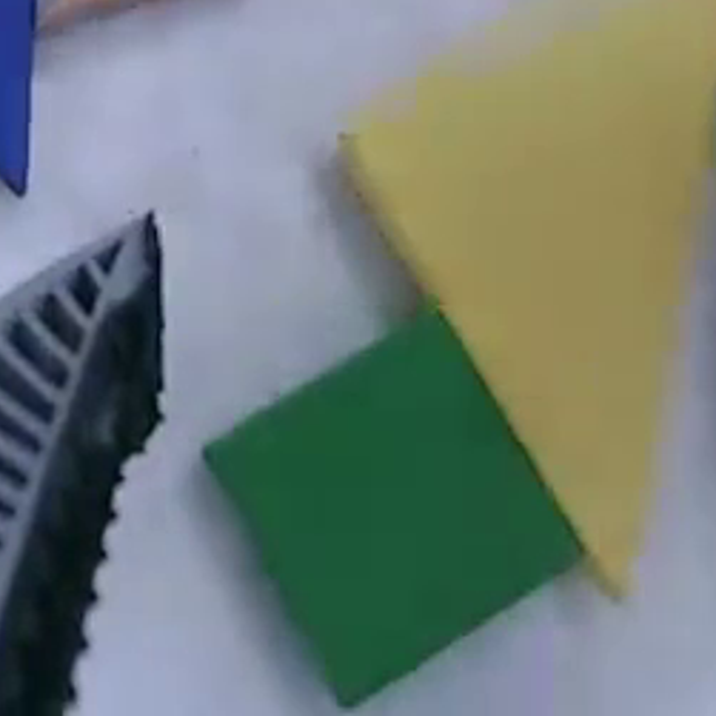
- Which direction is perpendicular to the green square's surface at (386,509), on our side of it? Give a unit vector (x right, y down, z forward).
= (0.15, 0.01, -0.99)
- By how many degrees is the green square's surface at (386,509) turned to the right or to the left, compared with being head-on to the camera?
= Right by 10 degrees.
